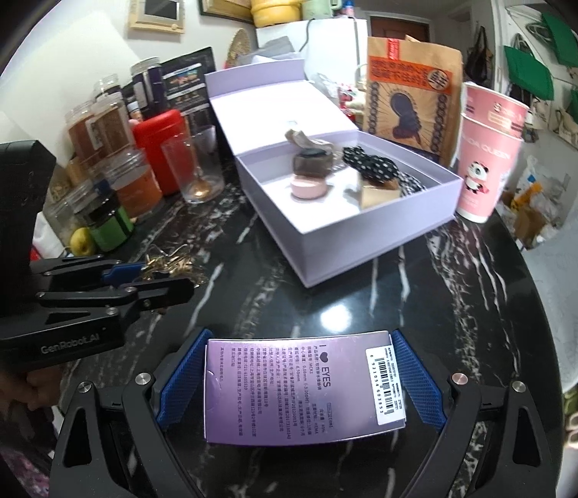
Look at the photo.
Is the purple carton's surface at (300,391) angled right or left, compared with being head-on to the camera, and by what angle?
right by 2 degrees
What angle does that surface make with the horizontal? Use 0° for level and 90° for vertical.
10 degrees
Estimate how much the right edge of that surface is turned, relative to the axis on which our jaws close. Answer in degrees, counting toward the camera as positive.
-2
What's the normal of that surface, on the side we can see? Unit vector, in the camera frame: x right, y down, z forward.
[0.00, -0.64, -0.77]
